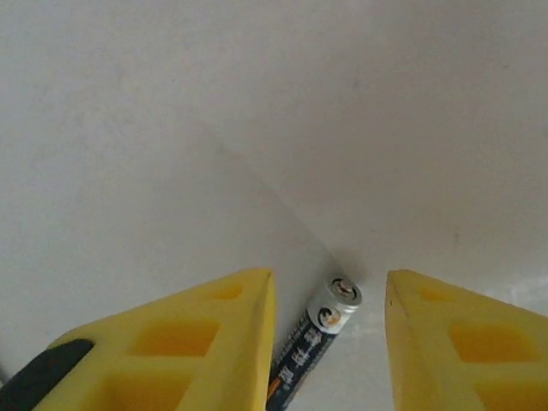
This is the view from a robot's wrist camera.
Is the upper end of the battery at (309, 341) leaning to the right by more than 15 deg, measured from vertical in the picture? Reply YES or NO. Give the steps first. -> Ends: upper (349, 279); lower (264, 408)
Result: YES
